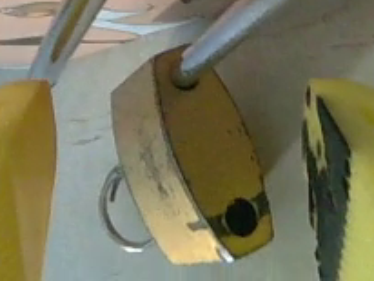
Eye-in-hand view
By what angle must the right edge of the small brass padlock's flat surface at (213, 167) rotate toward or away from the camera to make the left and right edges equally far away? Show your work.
Normal (right, down, forward): x=0.60, y=-0.32, z=-0.73
Result: turn it 41° toward the camera
